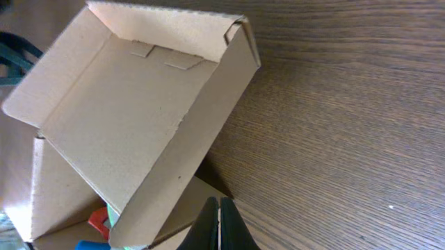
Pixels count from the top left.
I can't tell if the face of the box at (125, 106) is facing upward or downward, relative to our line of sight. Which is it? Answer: Upward.
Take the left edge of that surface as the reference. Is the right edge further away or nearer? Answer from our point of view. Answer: Nearer.
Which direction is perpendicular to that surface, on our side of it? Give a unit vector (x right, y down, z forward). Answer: [-0.36, -0.39, -0.85]
